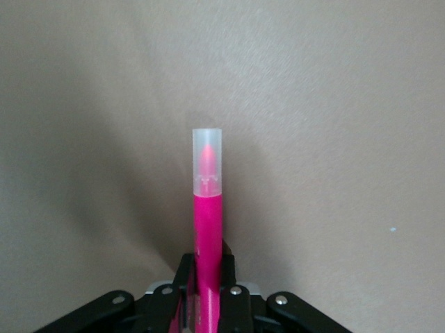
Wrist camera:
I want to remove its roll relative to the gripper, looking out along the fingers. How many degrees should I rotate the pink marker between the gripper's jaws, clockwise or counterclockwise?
0 degrees
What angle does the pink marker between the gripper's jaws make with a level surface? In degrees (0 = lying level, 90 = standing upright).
2 degrees
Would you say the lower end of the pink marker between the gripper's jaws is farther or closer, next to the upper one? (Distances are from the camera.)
Farther
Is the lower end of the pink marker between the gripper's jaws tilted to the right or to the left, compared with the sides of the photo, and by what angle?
1 degree to the right
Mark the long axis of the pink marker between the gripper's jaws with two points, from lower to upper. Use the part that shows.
column 209, row 332 and column 205, row 128
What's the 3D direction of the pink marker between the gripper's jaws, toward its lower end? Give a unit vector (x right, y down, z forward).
x=0.02, y=1.00, z=0.07
